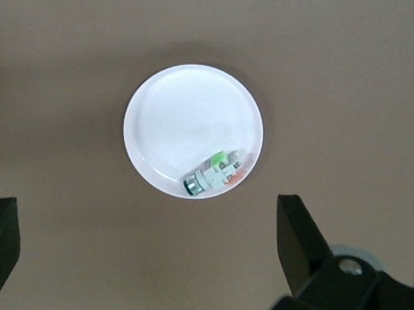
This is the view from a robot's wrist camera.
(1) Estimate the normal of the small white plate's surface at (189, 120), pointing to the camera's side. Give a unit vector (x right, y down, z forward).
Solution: (-0.01, 0.35, -0.94)
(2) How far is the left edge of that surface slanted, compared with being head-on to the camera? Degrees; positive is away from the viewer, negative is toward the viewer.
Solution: 3
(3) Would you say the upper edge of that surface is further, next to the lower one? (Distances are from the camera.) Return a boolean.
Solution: false
